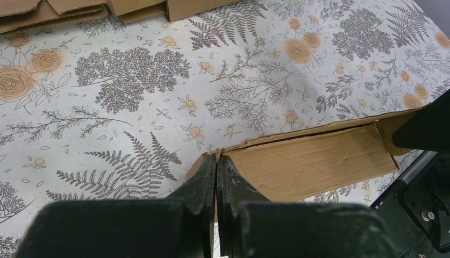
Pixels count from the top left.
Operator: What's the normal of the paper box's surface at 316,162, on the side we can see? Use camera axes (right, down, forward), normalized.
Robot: (0.27, -0.33, -0.91)
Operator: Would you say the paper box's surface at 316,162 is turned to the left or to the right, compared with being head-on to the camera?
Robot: To the right
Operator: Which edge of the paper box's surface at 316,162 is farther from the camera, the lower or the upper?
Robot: The upper edge
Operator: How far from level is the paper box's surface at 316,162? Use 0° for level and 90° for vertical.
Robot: 1°
